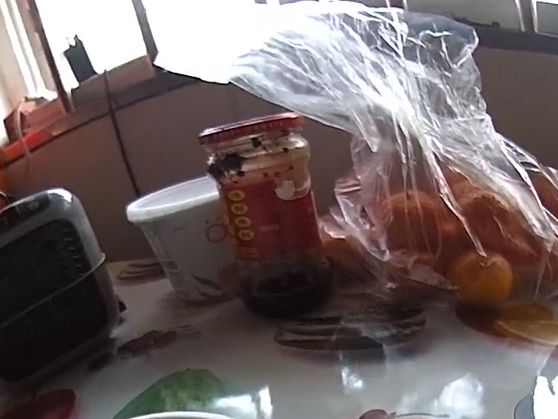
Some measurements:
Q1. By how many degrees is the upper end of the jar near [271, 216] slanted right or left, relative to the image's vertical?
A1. 11 degrees left

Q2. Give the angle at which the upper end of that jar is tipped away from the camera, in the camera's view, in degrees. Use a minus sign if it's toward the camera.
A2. -15

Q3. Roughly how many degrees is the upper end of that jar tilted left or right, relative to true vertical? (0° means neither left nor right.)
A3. 3 degrees right

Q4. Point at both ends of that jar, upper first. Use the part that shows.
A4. [252, 119] and [289, 316]

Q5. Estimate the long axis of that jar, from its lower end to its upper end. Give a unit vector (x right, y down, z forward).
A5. x=-0.16, y=-0.96, z=-0.23

